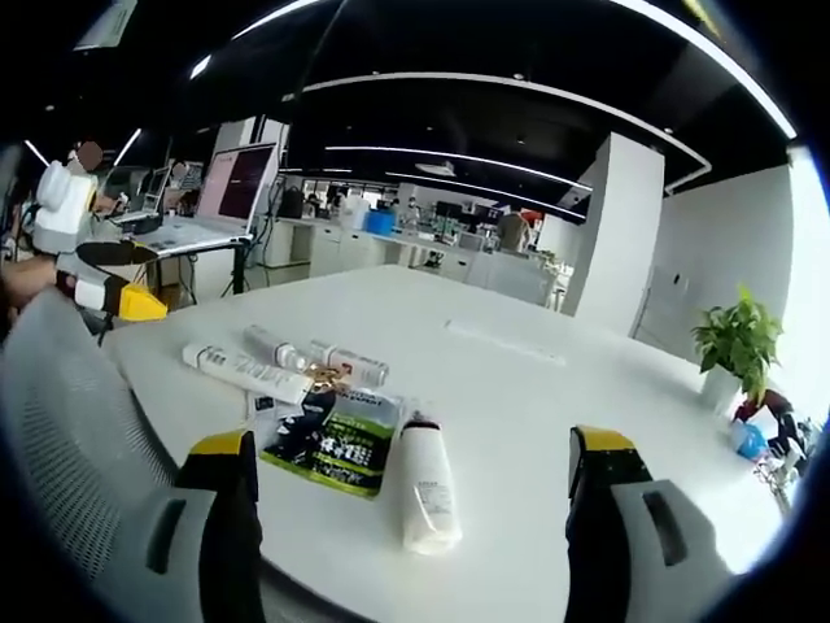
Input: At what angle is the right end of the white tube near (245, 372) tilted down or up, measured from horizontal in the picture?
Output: down by 21°
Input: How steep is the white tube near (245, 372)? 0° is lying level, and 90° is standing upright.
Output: 5°
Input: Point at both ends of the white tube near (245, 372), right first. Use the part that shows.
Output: (309, 394) and (184, 346)
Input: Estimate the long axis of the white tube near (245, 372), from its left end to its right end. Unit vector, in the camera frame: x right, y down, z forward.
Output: (0.96, 0.25, 0.12)
